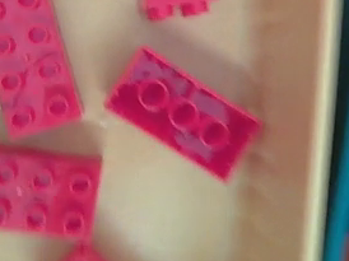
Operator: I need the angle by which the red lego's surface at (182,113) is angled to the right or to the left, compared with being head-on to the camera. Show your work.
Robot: Normal (right, down, forward): [0.12, 0.22, -0.97]
Result: 8° right.
